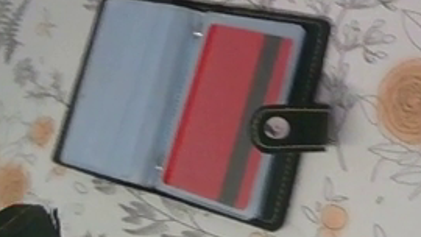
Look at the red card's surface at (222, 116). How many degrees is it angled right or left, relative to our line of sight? left by 35°
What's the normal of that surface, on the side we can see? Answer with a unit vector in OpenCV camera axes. x=-0.58, y=-0.15, z=-0.80
